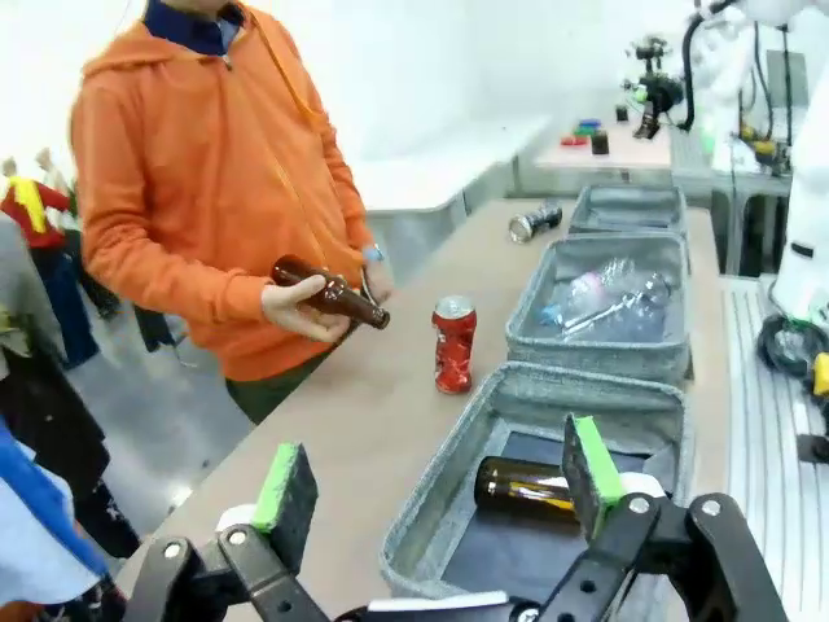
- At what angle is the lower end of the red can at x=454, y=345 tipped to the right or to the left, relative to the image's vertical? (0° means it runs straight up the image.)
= 0°
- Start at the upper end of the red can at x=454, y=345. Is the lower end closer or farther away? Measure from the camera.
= farther away
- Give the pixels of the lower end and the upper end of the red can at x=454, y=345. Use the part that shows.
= x=454, y=394 and x=455, y=296
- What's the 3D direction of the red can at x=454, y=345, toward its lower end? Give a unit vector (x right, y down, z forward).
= x=0.04, y=0.86, z=0.50
